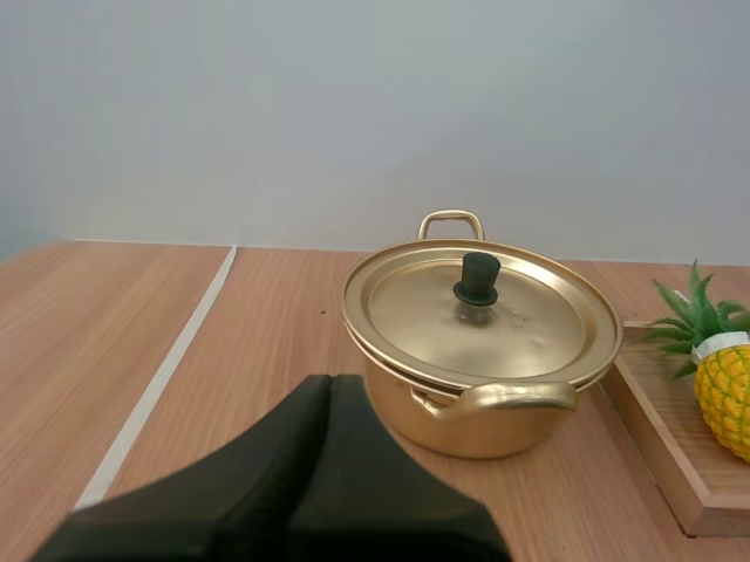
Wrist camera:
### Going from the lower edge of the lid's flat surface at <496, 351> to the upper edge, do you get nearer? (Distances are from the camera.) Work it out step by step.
Normal (right, down, forward): [0.02, -0.87, -0.49]
Result: nope

